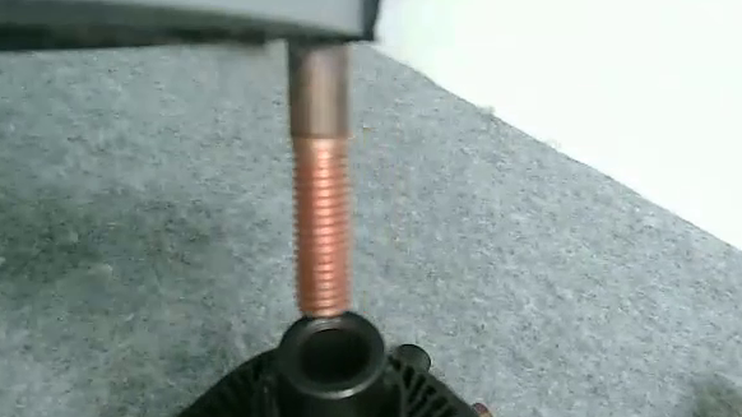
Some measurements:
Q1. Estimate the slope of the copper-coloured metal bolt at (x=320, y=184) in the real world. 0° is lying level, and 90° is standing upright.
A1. 64°

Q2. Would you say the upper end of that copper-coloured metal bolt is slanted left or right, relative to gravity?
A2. left

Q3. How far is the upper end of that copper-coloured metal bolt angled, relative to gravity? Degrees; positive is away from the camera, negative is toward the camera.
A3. 24

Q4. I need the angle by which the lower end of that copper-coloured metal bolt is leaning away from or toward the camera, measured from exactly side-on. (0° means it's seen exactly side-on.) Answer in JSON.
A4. {"direction": "away", "degrees": 11}

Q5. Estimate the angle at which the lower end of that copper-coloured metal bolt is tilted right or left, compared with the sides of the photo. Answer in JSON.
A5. {"direction": "right", "degrees": 2}

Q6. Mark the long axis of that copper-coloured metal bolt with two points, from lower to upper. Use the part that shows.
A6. (x=324, y=315) and (x=315, y=44)

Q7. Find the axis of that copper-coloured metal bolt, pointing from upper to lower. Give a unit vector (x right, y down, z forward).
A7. [0.01, 0.98, 0.22]

